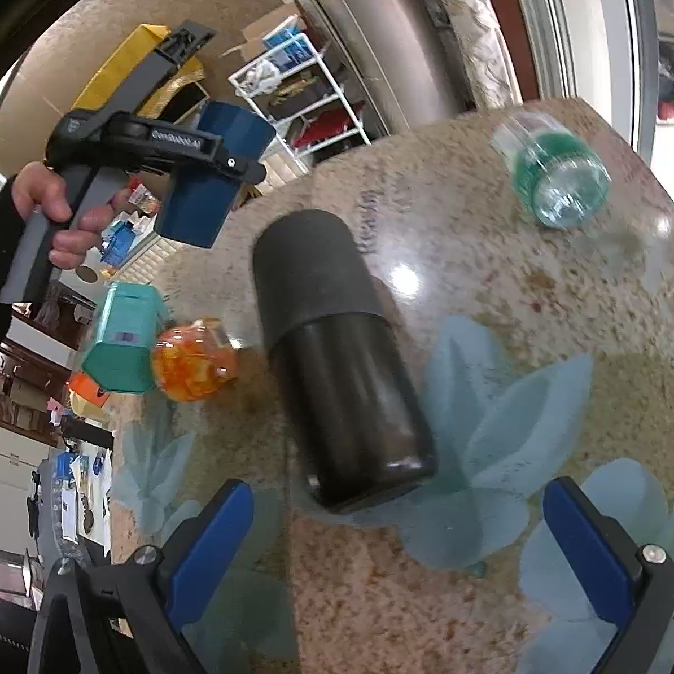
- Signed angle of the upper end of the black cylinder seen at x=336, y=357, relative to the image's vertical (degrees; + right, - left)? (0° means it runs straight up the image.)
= -17
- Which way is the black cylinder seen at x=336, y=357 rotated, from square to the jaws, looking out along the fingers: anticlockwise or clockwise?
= anticlockwise
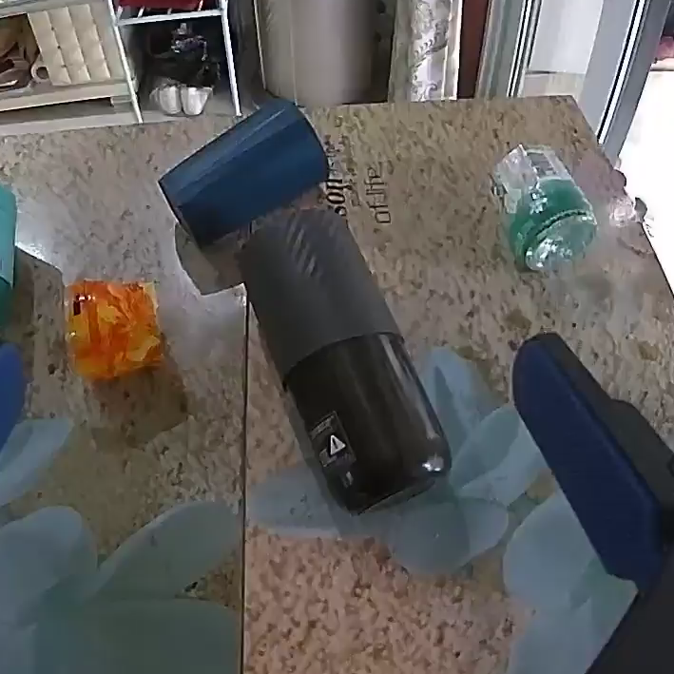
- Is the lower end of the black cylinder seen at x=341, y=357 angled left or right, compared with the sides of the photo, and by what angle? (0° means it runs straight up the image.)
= right by 21 degrees
